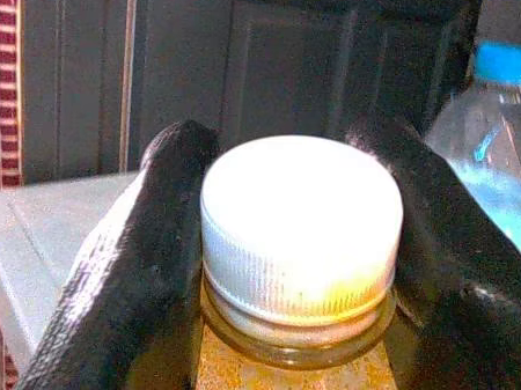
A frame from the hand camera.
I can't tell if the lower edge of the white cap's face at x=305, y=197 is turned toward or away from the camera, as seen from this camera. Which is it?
Toward the camera.

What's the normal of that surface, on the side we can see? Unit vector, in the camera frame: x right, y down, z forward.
[-0.01, -0.77, -0.63]

